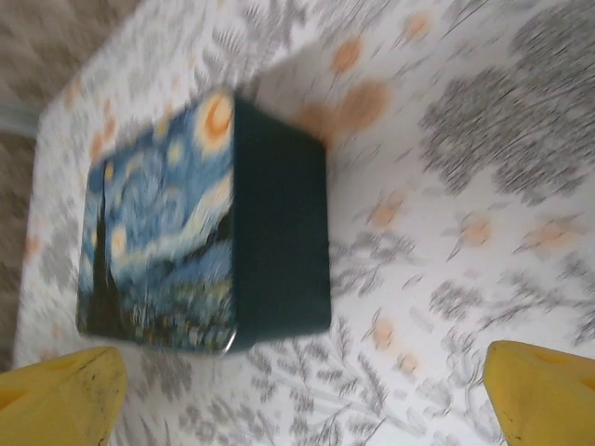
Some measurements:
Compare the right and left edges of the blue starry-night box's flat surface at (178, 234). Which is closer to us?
Right.
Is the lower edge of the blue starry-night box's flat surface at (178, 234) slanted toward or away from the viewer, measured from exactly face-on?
Toward.
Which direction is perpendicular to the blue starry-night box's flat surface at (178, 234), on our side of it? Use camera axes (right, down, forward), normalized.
(-0.64, -0.12, -0.76)
